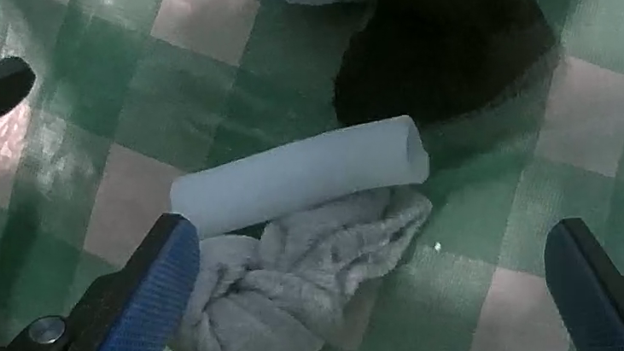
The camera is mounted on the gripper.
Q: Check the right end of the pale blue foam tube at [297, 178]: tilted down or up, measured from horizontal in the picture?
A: Up
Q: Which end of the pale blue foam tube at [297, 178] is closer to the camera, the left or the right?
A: The right end
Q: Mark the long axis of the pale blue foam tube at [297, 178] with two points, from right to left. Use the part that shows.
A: [423, 139] and [171, 215]
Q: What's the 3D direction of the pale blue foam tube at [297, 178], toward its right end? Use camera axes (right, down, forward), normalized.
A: x=0.91, y=-0.28, z=-0.30
